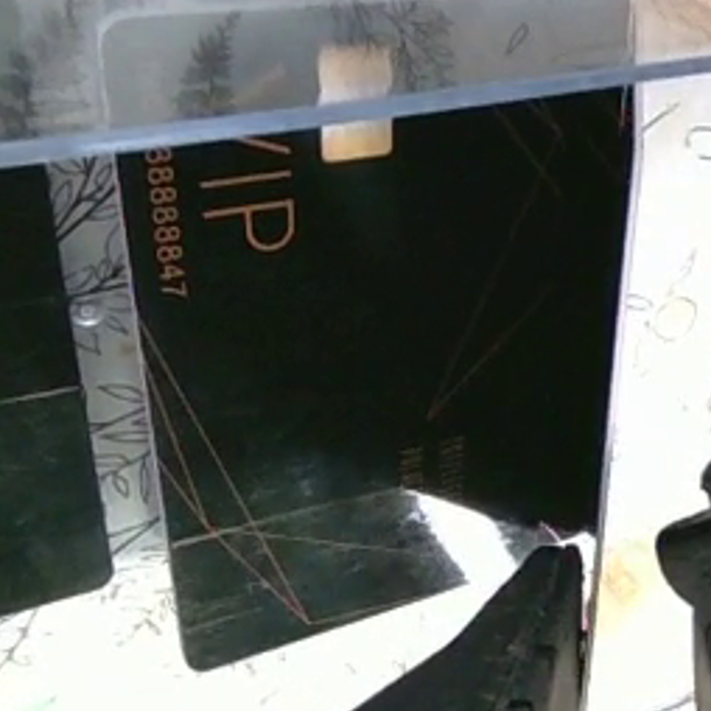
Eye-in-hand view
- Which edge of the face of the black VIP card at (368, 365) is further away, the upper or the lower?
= Lower.
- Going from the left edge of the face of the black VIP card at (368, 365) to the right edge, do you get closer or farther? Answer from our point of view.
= Farther.
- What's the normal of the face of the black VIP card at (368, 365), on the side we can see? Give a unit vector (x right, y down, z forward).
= [0.38, 0.46, -0.80]
